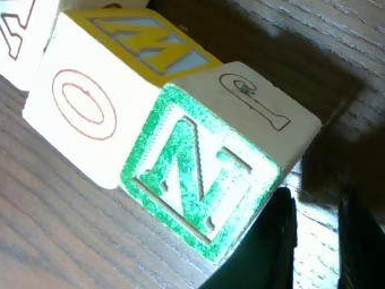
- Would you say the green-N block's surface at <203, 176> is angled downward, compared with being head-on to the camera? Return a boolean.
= true
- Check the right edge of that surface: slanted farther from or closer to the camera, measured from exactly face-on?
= closer to the camera
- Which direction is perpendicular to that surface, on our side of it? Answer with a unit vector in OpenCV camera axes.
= [-0.53, 0.28, -0.80]
